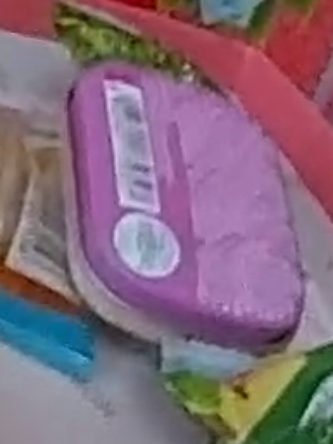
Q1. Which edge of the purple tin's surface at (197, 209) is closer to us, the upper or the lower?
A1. lower

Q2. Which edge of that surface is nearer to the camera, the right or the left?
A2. left

